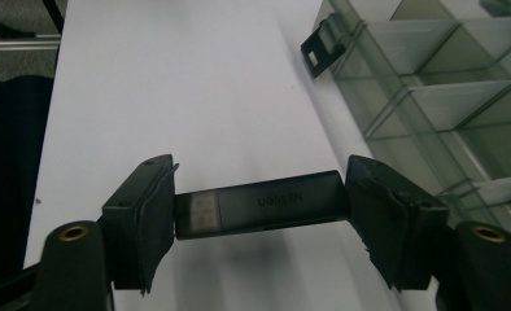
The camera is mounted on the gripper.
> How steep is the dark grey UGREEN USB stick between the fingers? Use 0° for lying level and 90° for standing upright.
10 degrees
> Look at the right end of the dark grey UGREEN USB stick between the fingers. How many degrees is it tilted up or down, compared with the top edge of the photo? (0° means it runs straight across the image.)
7 degrees up
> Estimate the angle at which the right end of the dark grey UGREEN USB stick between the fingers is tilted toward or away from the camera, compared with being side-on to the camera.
4 degrees away
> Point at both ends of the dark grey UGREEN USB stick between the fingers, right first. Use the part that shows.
(346, 196) and (174, 217)
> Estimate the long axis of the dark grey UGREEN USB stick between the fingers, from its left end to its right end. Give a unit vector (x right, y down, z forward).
x=0.99, y=-0.12, z=0.07
